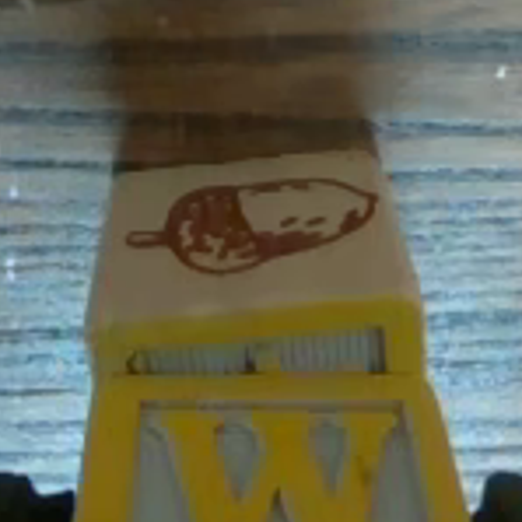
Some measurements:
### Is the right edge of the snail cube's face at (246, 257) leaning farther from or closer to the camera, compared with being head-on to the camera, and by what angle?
7 degrees closer to the camera.

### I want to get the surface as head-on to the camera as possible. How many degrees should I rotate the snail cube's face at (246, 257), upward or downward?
Turn it 52 degrees downward.

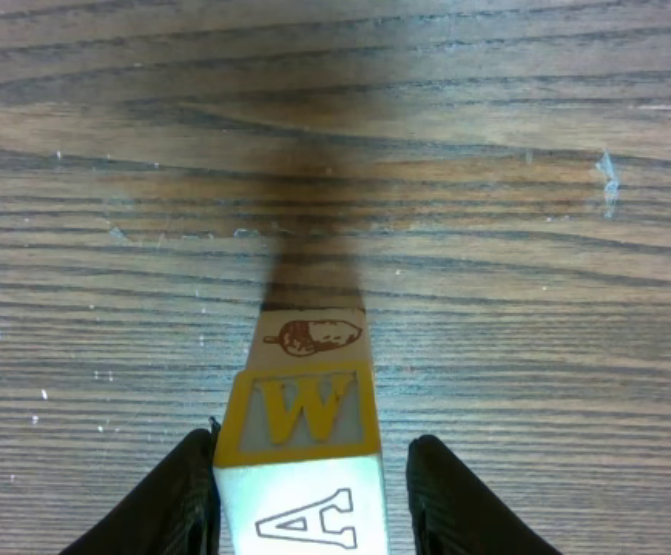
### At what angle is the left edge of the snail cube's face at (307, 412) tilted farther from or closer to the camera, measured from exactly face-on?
4 degrees farther from the camera.

